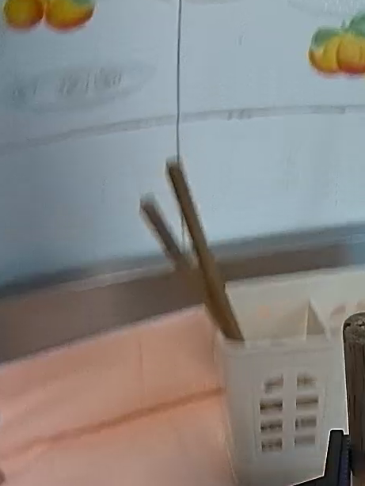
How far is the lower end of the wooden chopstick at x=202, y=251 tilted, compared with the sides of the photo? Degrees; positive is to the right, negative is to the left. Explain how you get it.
Ends: lower x=235, y=343; upper x=172, y=159
Result: 19

